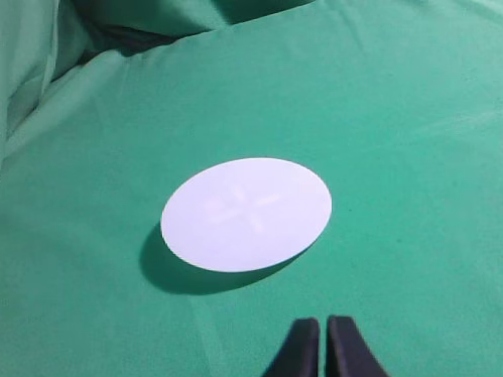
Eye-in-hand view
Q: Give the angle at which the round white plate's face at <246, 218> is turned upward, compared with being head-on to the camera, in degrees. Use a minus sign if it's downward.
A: 48
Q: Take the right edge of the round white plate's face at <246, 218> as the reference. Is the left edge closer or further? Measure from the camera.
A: Further
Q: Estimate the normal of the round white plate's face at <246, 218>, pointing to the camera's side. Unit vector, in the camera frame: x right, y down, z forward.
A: (-0.19, -0.77, -0.61)
